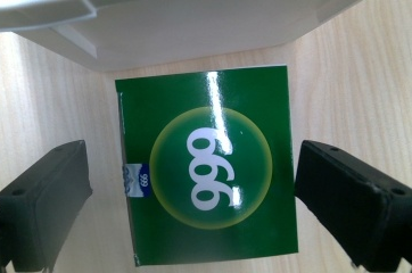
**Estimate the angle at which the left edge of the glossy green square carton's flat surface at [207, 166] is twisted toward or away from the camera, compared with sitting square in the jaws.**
1° away from the camera

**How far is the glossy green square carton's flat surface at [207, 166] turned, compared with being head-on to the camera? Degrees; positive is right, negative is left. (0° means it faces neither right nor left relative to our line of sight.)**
8

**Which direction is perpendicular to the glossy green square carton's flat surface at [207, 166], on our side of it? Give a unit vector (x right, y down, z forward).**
(0.13, 0.06, -0.99)

